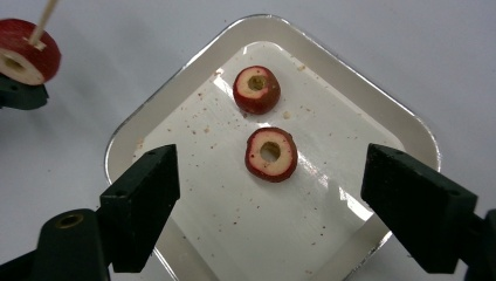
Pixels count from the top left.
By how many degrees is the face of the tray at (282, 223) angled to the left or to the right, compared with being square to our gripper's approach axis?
13 degrees left
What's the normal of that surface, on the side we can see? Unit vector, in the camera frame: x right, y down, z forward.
[-0.17, -0.27, -0.95]
